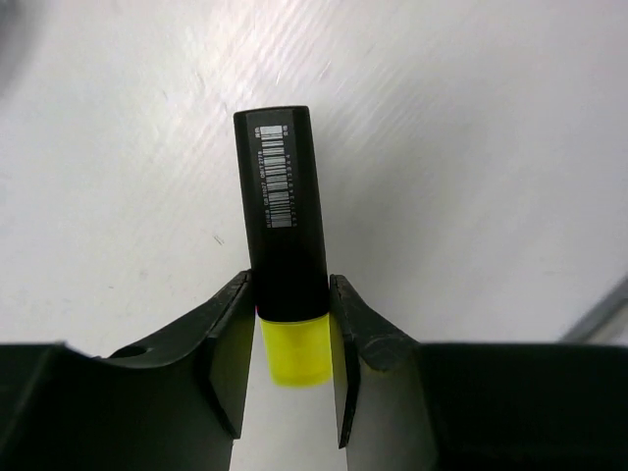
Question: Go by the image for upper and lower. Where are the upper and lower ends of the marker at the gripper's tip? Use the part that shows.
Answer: column 264, row 108 and column 303, row 386

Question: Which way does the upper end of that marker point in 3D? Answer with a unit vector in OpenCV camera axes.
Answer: [-0.12, -0.98, -0.17]

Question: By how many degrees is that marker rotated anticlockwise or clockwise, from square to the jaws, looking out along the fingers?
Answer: 10 degrees anticlockwise

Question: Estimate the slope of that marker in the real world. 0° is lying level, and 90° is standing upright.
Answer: 6 degrees

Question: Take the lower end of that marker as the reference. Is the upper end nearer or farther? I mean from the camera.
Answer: Nearer

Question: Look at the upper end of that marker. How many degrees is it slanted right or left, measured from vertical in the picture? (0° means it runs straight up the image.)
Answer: 8 degrees left

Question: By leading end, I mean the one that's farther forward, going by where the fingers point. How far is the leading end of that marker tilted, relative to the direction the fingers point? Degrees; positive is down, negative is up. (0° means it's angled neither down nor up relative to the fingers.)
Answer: -50

